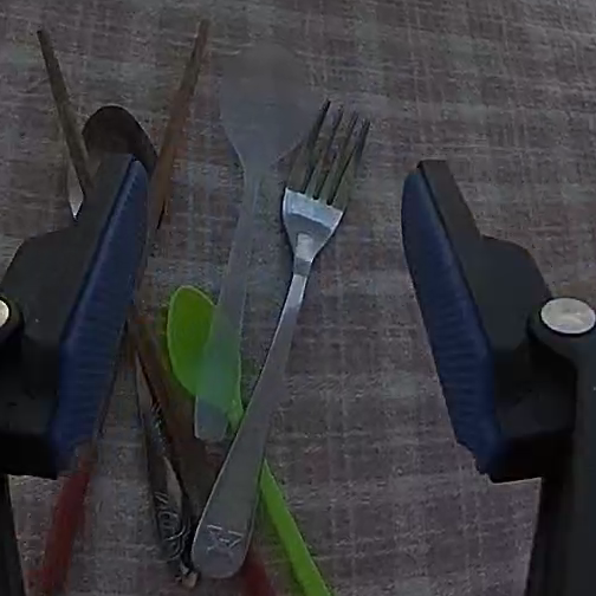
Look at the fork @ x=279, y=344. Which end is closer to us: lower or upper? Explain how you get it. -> Ends: upper x=342, y=103; lower x=210, y=577
Axis, lower to upper (right, down, forward): x=0.22, y=-0.89, z=0.40
Result: the lower end
